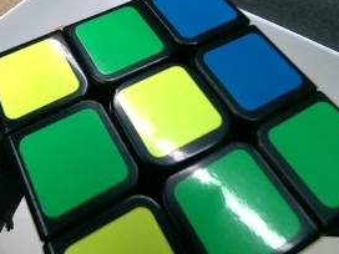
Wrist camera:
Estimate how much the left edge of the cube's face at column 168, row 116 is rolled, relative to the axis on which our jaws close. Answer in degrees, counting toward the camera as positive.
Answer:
-1
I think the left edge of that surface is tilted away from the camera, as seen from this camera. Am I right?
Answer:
Nope
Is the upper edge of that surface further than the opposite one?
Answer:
Yep
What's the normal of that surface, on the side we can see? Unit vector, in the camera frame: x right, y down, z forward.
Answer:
[0.14, -0.37, -0.92]
